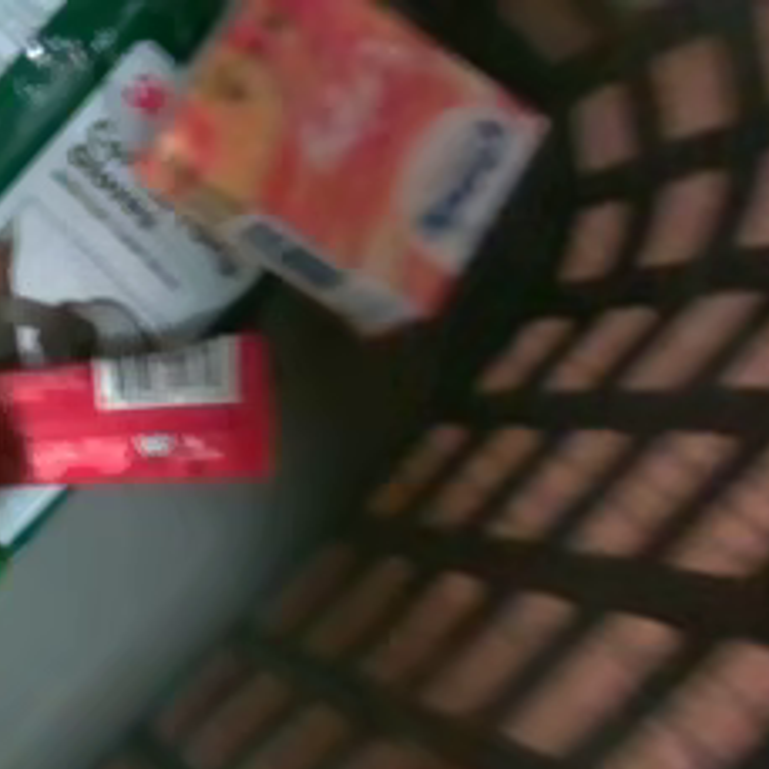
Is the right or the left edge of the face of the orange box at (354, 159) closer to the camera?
the left edge

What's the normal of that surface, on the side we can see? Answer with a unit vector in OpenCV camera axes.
[0.46, -0.02, -0.89]

